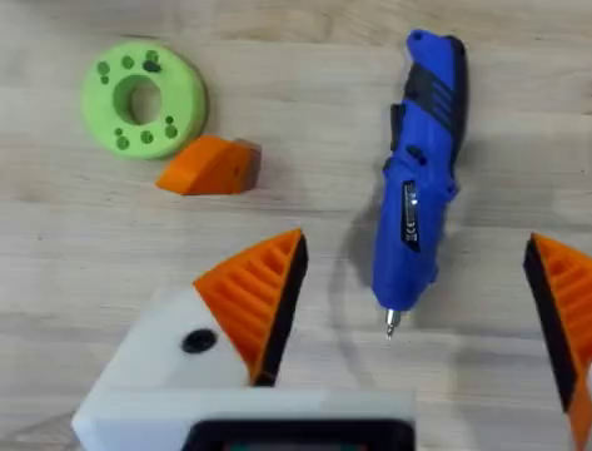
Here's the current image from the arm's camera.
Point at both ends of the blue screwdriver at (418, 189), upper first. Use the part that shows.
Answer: (444, 33) and (392, 338)
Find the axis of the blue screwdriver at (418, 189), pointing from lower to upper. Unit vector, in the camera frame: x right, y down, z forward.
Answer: x=0.16, y=-0.99, z=-0.06
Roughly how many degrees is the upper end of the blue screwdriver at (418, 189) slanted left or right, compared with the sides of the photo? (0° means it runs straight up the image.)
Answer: 10° right
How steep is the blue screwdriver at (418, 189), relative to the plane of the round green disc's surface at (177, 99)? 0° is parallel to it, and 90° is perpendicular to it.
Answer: 3°
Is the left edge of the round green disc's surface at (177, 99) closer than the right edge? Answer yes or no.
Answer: no
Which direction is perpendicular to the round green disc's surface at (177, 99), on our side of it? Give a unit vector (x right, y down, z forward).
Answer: x=-0.25, y=0.08, z=-0.97
